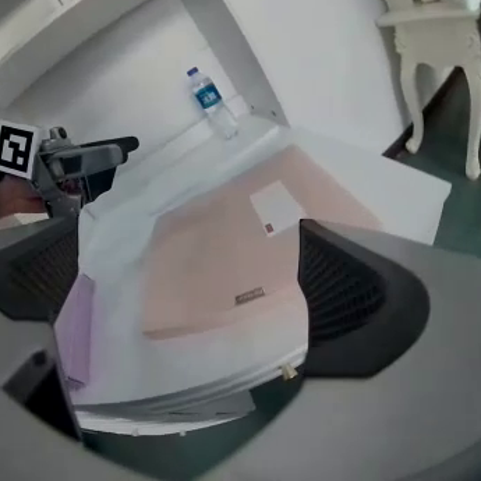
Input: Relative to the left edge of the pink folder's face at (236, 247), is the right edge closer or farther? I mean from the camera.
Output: Closer
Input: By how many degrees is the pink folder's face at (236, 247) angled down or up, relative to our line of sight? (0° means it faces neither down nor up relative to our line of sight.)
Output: Up by 31 deg
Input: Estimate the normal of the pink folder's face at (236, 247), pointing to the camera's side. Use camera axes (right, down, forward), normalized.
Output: (-0.43, -0.48, -0.76)
